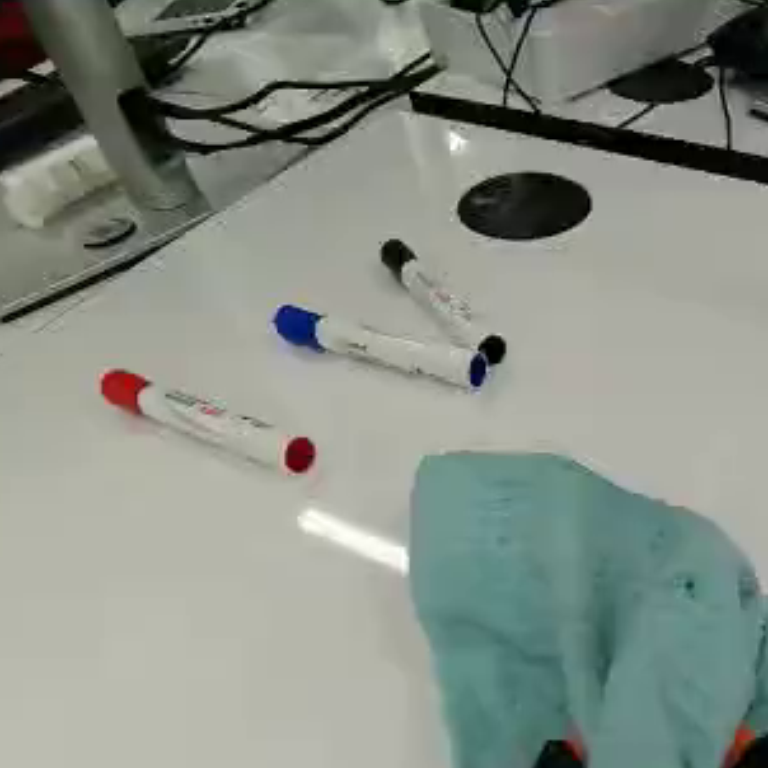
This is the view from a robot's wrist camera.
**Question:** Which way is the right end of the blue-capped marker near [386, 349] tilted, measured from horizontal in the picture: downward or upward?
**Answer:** down

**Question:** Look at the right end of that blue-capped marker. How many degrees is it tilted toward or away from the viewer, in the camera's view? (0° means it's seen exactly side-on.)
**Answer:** toward by 39°

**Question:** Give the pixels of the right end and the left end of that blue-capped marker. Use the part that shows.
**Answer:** [486, 373] and [273, 322]

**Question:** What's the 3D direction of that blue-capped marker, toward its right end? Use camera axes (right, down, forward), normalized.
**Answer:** [0.77, 0.15, -0.62]

